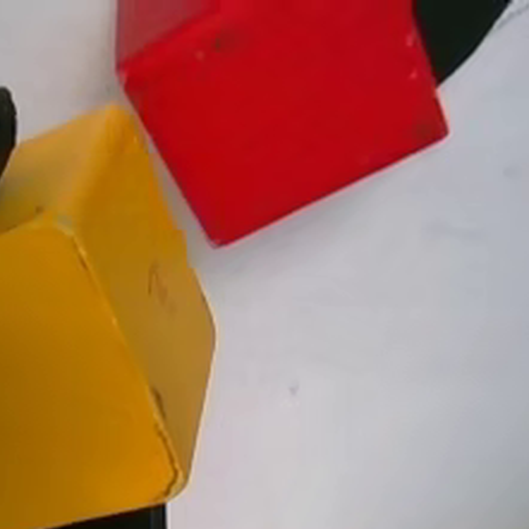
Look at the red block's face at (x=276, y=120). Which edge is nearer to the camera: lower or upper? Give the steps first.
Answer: Normal (right, down, forward): [0.03, 0.60, -0.80]
Result: the upper edge
